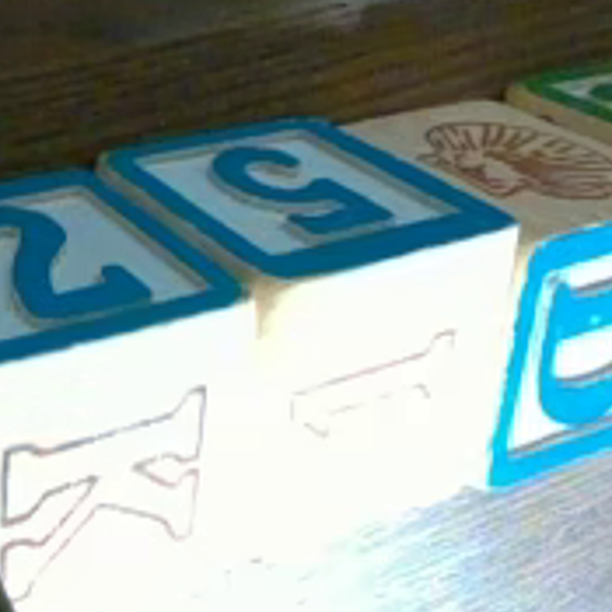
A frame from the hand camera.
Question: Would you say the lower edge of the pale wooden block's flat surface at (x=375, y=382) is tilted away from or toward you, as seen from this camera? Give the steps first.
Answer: Normal (right, down, forward): (0.66, 0.40, -0.63)
Result: away

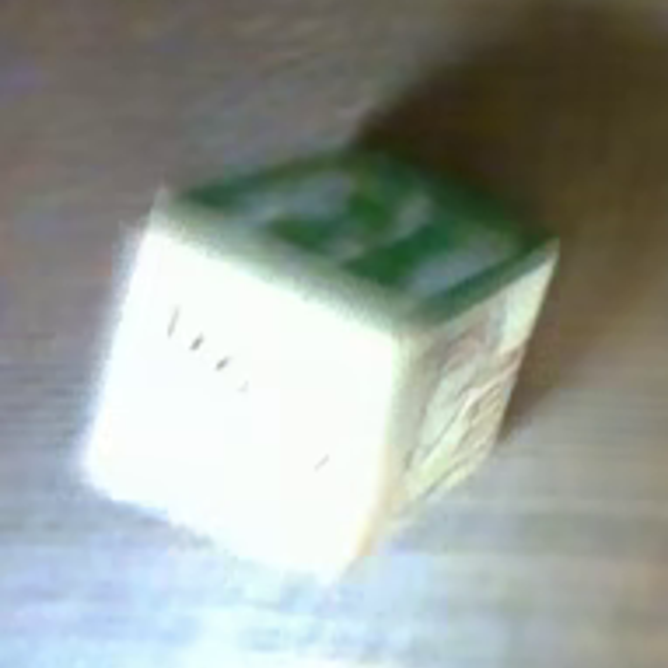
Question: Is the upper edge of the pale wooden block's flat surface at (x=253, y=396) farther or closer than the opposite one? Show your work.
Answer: Normal (right, down, forward): (-0.55, 0.33, -0.76)
Result: closer

